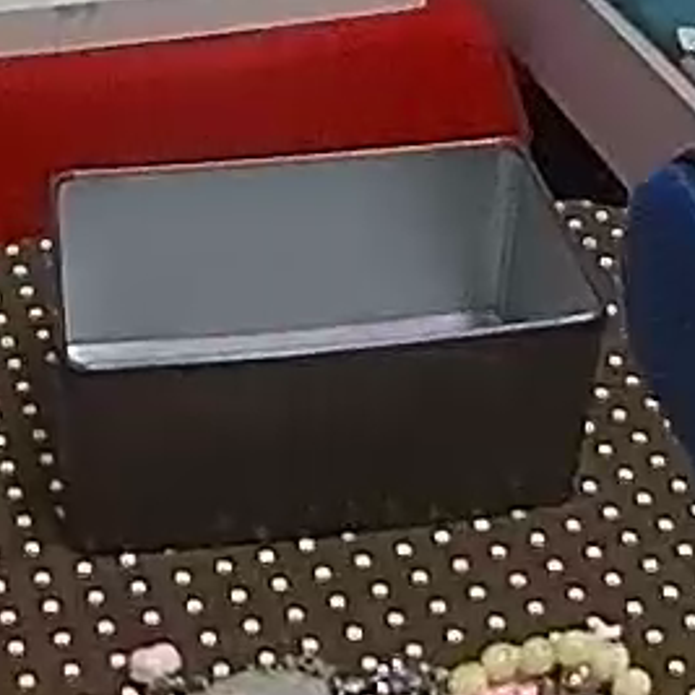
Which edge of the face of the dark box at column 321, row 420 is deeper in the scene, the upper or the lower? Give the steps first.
Normal (right, down, forward): (0.20, 0.61, -0.77)
Result: The lower edge.
